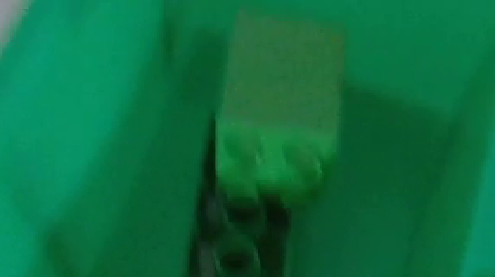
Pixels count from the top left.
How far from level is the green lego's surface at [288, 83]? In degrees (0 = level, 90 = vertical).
0°

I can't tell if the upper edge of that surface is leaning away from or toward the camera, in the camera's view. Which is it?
Away

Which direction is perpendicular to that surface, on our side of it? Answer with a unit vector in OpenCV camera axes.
x=0.05, y=-0.59, z=-0.80

